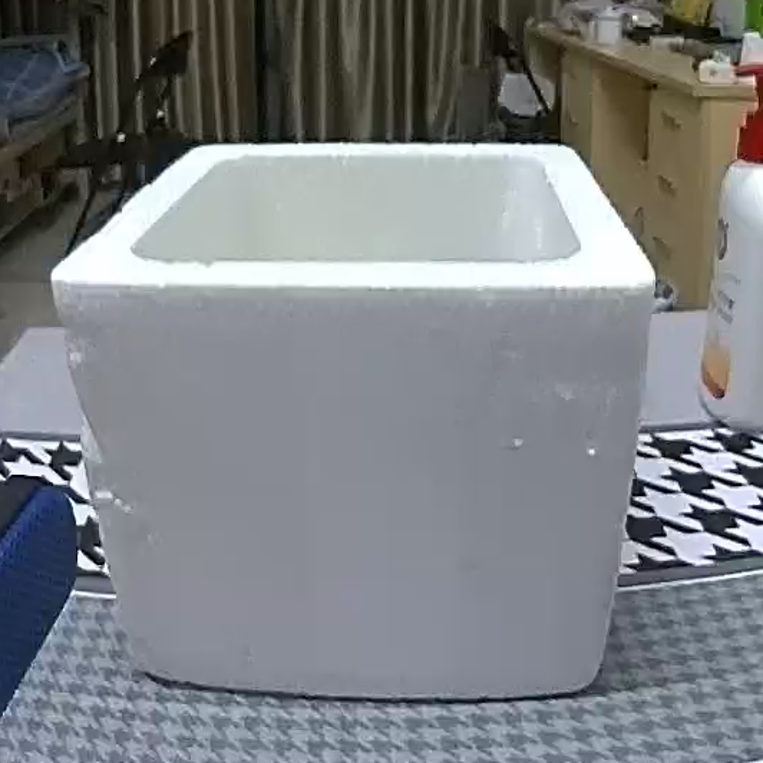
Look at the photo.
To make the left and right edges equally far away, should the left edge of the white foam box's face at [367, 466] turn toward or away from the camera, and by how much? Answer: turn it toward the camera by 5°
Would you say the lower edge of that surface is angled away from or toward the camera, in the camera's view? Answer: away from the camera
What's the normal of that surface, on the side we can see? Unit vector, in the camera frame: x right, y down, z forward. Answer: [-0.06, 0.46, -0.89]
